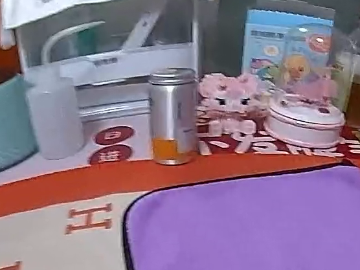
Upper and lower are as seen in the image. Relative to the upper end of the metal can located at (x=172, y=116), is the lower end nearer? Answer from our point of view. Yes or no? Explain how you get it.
Ends: lower (x=174, y=164); upper (x=171, y=68)
Axis, upper to lower (right, down, forward): x=0.05, y=0.95, z=0.31
Result: no

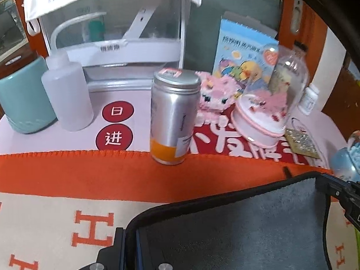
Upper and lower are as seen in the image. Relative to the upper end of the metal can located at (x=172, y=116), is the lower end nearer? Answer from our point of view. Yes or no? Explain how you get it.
Ends: lower (x=166, y=164); upper (x=176, y=68)
Axis, upper to lower (right, down, forward): x=-0.14, y=0.81, z=0.57
Result: no

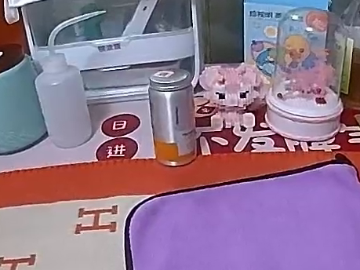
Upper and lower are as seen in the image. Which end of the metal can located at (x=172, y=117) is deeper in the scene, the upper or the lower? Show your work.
Ends: upper (x=168, y=68); lower (x=176, y=165)
Axis, lower to upper (right, down, forward): x=-0.07, y=-0.90, z=-0.42
Result: the lower end

